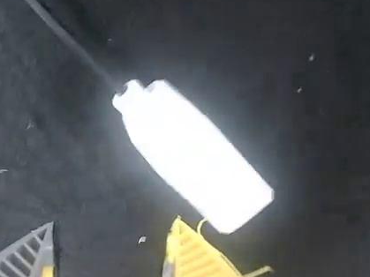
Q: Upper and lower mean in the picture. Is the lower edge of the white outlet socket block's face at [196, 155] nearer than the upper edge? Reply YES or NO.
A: NO
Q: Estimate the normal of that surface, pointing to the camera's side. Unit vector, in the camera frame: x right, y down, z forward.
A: (0.19, 0.32, -0.93)
